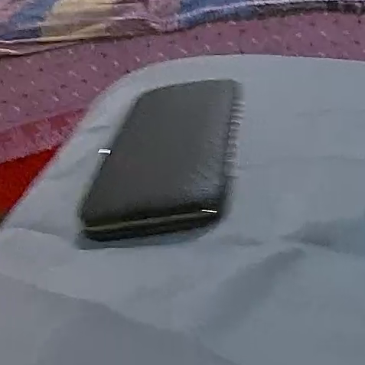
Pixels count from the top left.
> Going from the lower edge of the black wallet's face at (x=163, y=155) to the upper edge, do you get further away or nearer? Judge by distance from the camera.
Further away.
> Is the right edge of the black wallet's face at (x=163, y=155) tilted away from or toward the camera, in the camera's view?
Toward the camera.
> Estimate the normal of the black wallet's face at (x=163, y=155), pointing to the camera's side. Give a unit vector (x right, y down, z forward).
(-0.19, -0.82, -0.54)
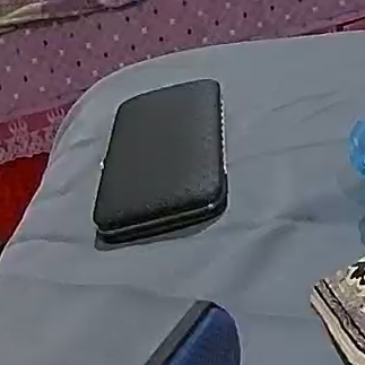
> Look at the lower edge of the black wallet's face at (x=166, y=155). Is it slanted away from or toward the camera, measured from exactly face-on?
Toward the camera.
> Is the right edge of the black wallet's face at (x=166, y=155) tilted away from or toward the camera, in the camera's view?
Toward the camera.
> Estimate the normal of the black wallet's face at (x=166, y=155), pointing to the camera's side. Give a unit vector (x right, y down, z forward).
(-0.28, -0.80, -0.52)
